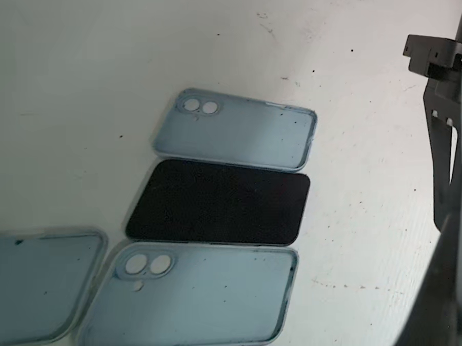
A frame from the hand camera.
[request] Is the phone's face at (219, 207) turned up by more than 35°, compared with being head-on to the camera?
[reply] no
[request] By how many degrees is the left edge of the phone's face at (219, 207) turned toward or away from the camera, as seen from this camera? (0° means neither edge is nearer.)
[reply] 2° away
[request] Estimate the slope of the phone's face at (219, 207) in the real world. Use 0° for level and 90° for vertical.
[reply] 1°
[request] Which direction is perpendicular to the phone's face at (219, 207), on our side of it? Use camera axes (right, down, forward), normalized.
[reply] x=-0.02, y=-0.29, z=-0.96
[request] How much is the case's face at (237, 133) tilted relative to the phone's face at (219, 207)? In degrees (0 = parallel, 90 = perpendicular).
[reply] 1°
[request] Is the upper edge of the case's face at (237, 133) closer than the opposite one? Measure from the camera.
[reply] no
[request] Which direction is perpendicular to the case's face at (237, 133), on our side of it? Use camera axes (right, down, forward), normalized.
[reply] x=-0.03, y=-0.31, z=-0.95
